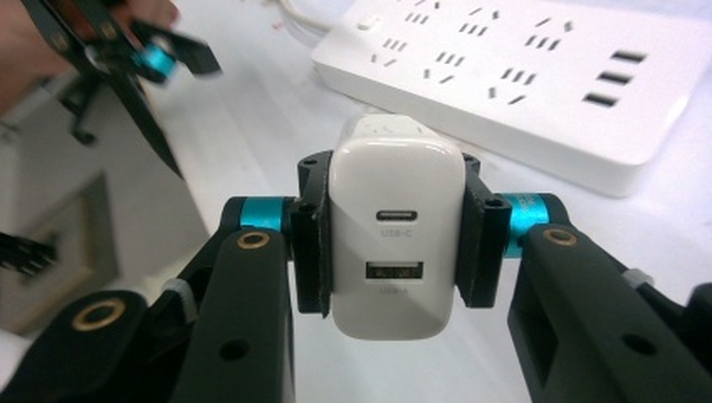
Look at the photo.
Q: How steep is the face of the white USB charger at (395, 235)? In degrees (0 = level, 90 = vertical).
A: 48 degrees
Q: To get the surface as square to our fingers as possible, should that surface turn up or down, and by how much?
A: Turn it down by 3 degrees
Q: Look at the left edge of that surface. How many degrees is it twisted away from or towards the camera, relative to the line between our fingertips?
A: Away from the camera by 1 degree
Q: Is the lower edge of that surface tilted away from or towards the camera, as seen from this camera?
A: Away from the camera
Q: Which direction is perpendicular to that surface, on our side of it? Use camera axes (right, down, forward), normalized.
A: x=-0.02, y=0.26, z=-0.97
